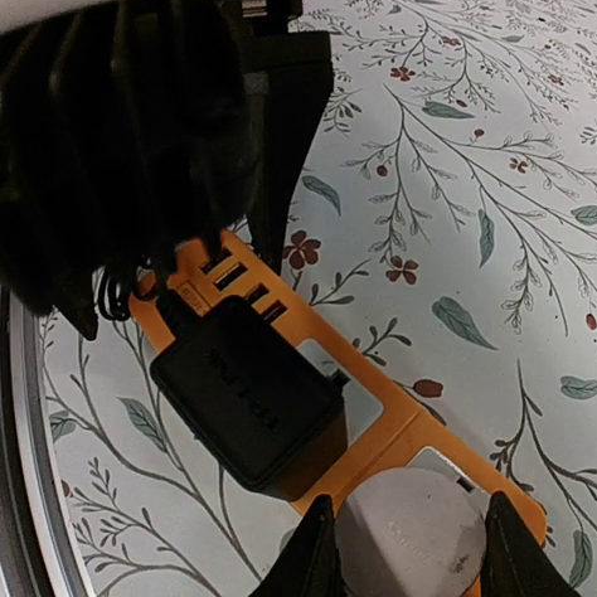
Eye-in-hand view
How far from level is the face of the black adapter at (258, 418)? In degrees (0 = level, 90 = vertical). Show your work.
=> Normal (right, down, forward): x=-0.10, y=-0.48, z=-0.87
Up: x=-0.09, y=-0.49, z=-0.87
Result: 1 degree
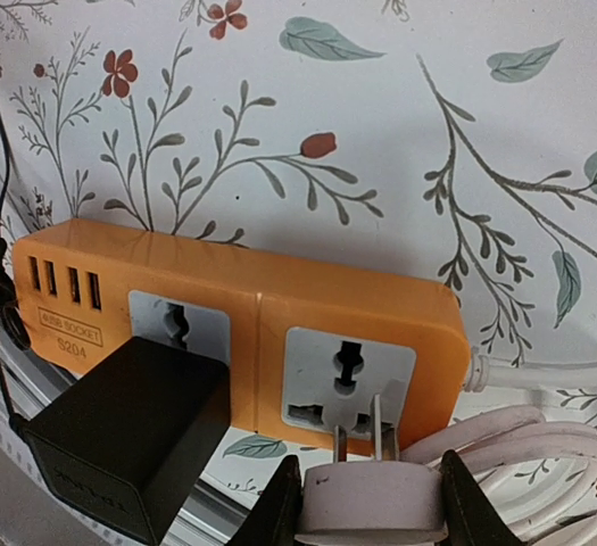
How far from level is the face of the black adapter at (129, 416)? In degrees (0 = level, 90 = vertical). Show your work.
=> Normal (right, down, forward): x=0.12, y=-0.93, z=-0.34
Up: x=-0.25, y=0.30, z=-0.92
Result: 90 degrees
